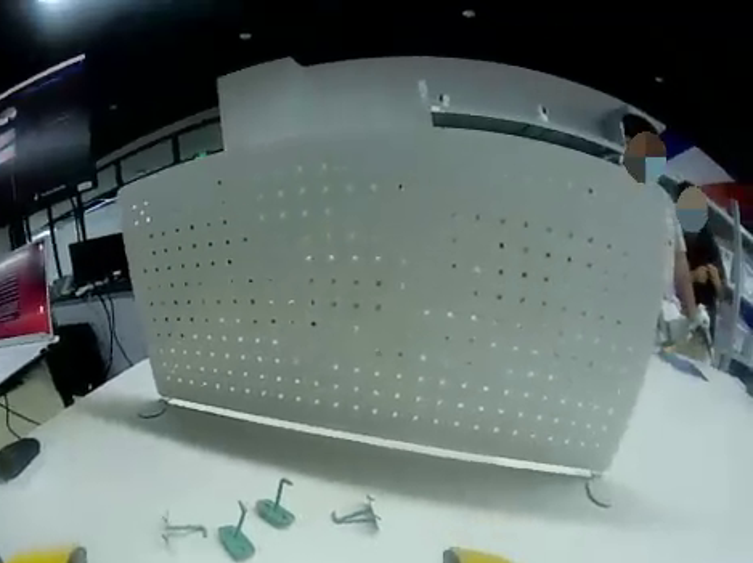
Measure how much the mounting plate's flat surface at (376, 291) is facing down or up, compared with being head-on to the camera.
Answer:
down by 12°
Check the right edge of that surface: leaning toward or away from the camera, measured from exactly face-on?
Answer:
toward the camera
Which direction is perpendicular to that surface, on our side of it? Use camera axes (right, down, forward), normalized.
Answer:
[-0.17, 0.17, -0.97]
